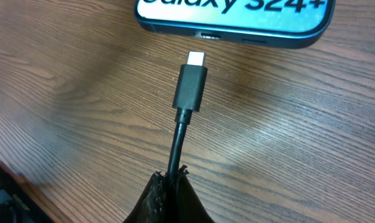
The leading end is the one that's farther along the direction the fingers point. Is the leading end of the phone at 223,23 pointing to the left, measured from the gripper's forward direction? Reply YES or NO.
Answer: YES
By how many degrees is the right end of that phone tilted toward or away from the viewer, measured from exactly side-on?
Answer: toward the viewer by 14 degrees
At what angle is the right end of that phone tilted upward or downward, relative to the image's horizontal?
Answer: downward by 4 degrees
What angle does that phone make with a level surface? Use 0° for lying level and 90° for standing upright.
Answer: 4 degrees
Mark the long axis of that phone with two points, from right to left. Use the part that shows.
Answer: 326,31 and 135,17
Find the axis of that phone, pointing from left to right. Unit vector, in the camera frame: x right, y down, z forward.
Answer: x=0.93, y=0.22, z=-0.29
